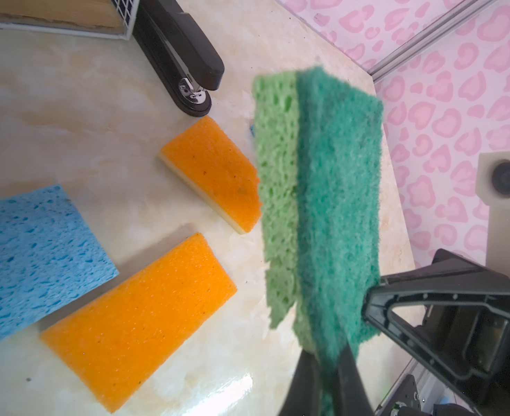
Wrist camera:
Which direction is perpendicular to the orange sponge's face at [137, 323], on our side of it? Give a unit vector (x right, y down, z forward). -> [0.50, -0.22, -0.84]
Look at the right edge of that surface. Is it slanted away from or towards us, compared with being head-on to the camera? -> away from us
